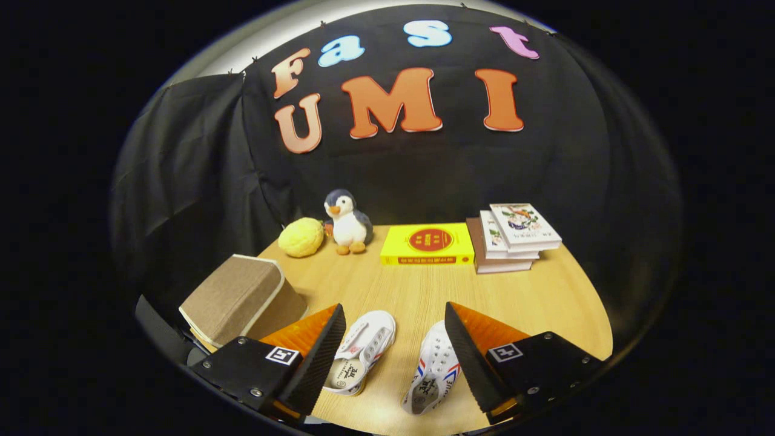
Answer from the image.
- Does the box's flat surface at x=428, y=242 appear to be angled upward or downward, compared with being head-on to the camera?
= up
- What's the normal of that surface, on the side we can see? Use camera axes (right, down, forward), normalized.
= [-0.18, -0.87, -0.46]
